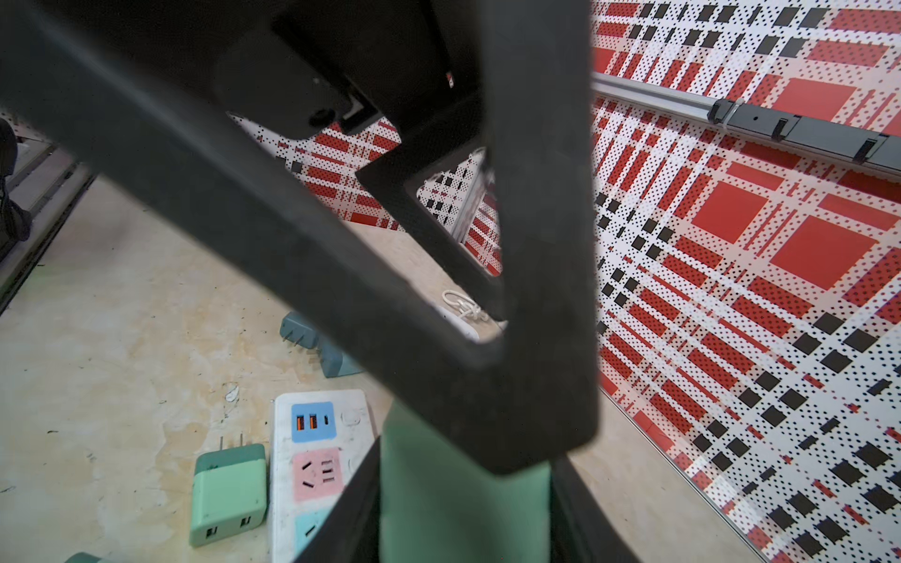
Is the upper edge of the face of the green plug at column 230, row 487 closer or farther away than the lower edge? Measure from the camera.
farther away
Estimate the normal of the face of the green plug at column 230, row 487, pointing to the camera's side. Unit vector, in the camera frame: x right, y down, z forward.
[0.43, -0.79, -0.44]
